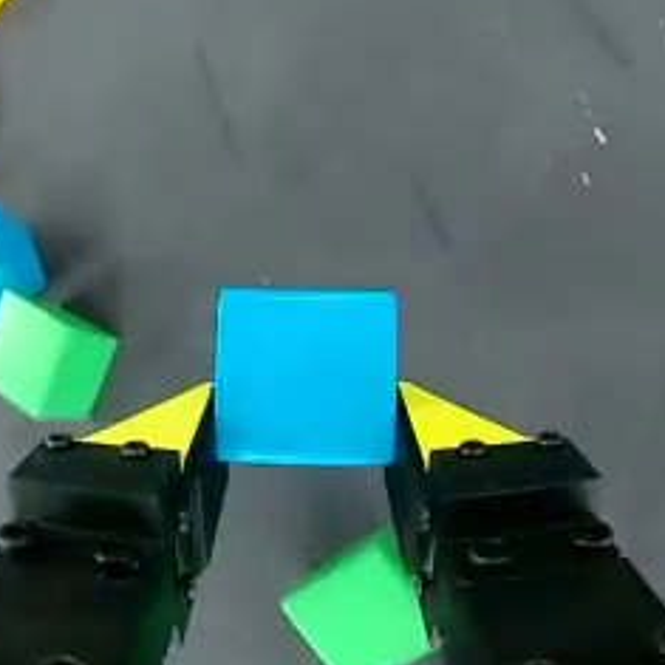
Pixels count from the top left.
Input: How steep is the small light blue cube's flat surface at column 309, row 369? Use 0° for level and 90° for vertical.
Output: 10 deg
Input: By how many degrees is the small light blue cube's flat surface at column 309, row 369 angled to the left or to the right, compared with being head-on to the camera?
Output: 3 deg to the left
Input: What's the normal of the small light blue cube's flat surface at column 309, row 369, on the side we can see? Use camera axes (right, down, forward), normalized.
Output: [-0.02, -0.10, -0.99]
